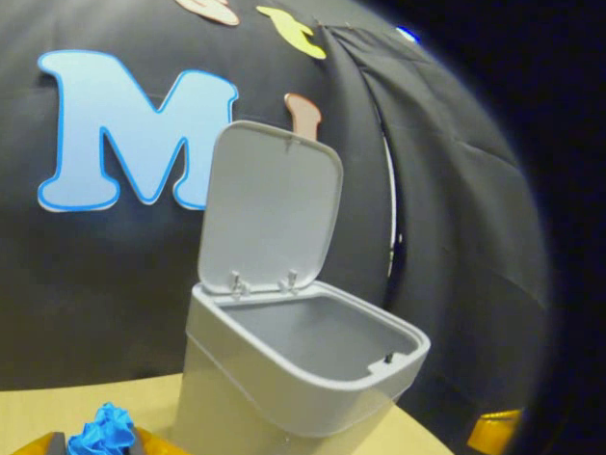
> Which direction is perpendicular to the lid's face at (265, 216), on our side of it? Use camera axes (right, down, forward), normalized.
x=0.73, y=0.20, z=-0.65
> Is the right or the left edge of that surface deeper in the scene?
the right edge
